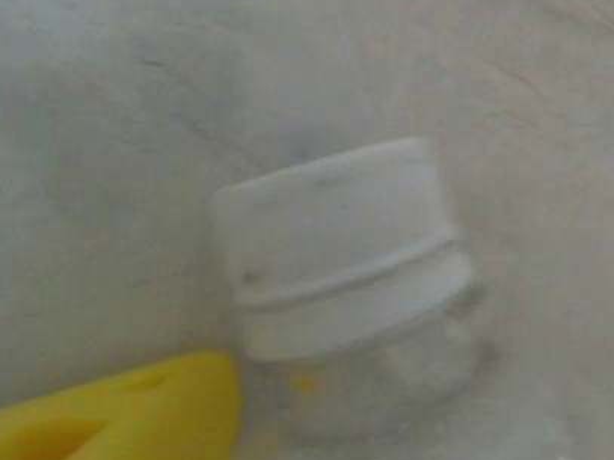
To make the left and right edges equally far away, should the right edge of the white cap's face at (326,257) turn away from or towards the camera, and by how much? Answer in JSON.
{"turn": "towards", "degrees": 5}

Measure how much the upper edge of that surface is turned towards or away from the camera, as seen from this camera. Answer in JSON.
{"direction": "towards", "degrees": 12}

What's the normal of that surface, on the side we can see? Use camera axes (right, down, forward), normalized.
[0.05, 0.16, -0.99]

